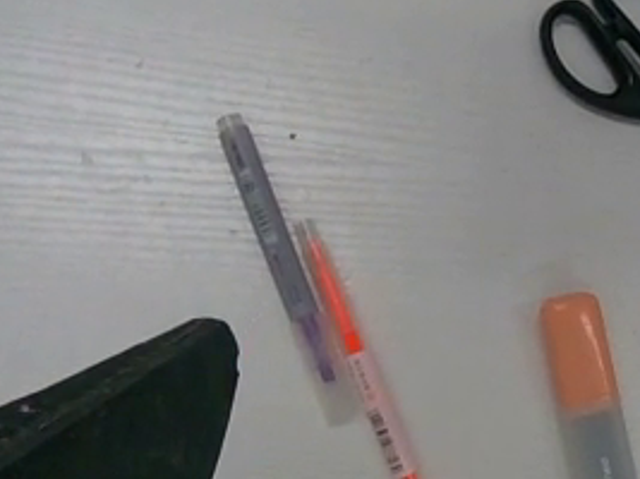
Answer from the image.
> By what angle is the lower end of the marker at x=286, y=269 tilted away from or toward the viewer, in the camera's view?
toward by 7 deg
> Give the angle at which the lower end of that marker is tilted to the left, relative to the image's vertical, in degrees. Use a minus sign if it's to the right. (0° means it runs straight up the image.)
-21
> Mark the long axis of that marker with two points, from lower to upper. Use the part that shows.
x=345, y=421 and x=226, y=115
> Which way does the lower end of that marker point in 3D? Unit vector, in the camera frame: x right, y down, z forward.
x=0.35, y=0.93, z=-0.14
